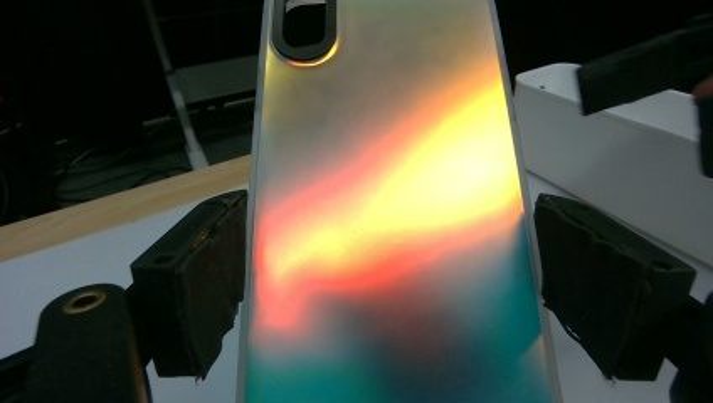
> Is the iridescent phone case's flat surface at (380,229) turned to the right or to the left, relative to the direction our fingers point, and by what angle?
0 degrees
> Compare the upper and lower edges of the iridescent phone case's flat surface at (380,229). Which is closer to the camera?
The lower edge
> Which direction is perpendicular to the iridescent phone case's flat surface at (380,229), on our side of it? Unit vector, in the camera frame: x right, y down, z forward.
x=0.00, y=-0.24, z=-0.97
